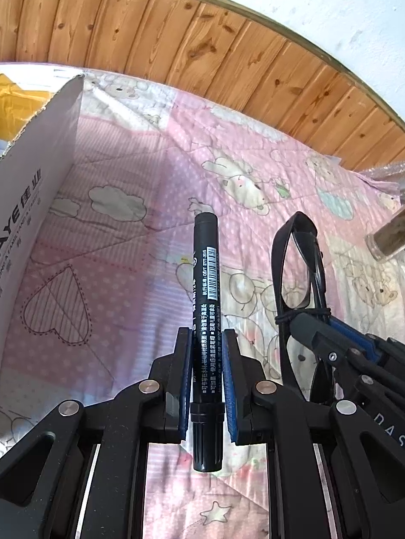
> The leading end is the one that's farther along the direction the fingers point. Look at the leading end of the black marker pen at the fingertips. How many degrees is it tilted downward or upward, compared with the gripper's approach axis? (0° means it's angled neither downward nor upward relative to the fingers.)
Upward by 48 degrees
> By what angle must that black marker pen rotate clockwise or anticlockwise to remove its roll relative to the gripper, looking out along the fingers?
0 degrees
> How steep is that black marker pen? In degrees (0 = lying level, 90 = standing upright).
3 degrees
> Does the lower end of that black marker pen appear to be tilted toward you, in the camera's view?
Yes
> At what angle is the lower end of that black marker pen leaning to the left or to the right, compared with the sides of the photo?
0 degrees
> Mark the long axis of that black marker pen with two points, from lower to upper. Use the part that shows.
[207, 472] and [206, 212]
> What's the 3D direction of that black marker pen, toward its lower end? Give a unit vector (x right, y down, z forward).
(0.00, 0.90, -0.44)
